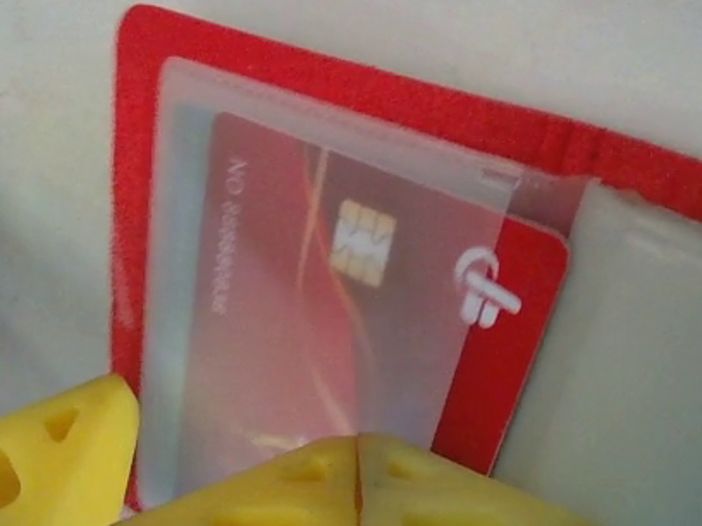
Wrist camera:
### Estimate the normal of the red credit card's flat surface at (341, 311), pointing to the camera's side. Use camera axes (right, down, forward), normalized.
x=-0.50, y=0.32, z=-0.81

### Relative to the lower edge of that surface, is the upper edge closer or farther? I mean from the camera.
closer

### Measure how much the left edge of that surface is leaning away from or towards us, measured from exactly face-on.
33 deg away from us

